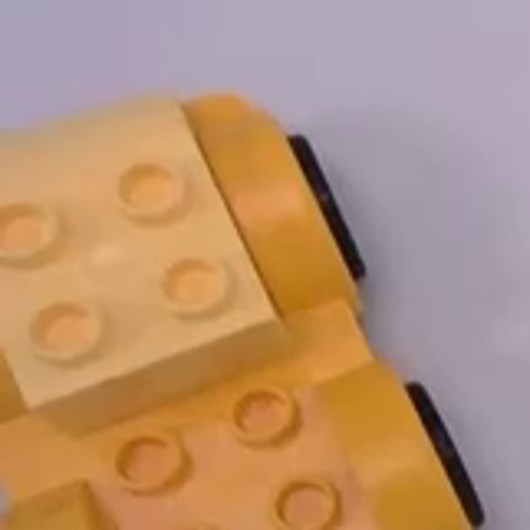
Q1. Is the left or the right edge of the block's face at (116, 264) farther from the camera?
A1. left

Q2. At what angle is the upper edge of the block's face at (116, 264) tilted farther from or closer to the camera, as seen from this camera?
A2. 19° farther

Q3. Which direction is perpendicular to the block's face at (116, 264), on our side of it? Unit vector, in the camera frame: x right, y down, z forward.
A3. (-0.15, -0.32, -0.93)

